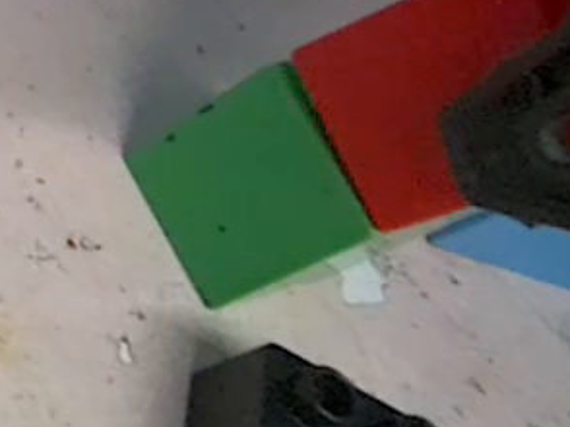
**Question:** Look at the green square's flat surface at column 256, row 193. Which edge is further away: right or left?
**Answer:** Left

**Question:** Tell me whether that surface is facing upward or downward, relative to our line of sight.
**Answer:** Down

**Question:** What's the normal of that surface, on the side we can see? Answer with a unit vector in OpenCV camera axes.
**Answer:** x=-0.63, y=0.30, z=-0.71

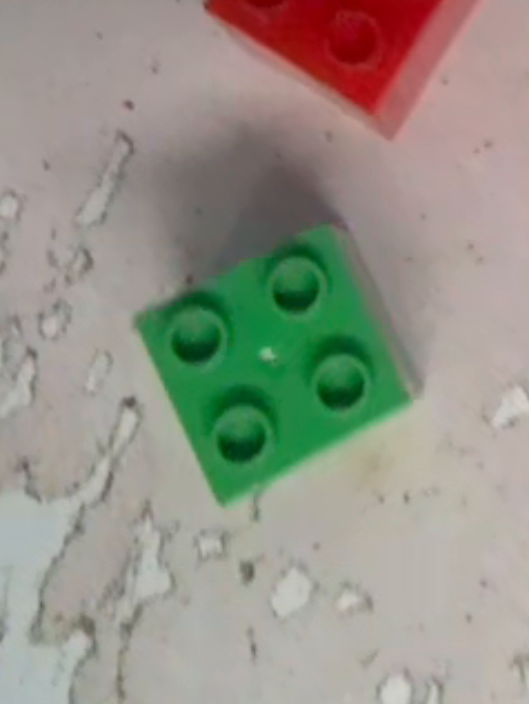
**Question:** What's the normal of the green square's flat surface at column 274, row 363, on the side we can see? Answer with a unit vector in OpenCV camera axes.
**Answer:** x=-0.19, y=0.02, z=-0.98

